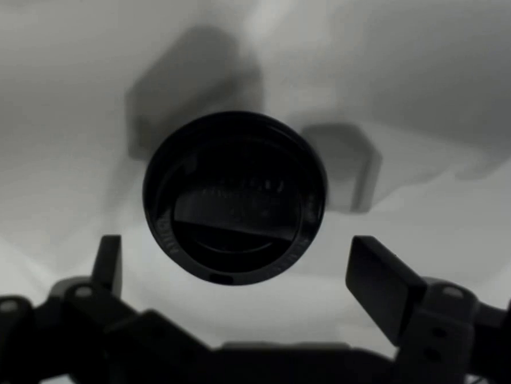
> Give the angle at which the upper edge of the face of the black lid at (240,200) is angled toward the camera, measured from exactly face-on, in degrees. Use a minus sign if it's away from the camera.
25
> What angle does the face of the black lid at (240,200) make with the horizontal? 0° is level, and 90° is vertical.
1 degree
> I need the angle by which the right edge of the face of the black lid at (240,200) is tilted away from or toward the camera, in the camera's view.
7 degrees away
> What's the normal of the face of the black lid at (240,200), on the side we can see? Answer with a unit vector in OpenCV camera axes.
[0.14, 0.40, -0.91]
